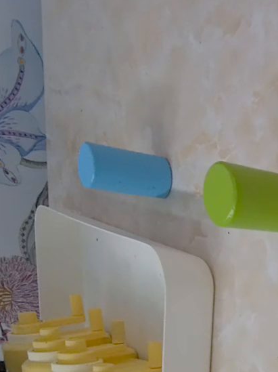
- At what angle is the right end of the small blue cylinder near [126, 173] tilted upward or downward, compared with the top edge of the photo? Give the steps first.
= Ends: right [172, 181]; left [77, 164]
Result: 10 degrees down
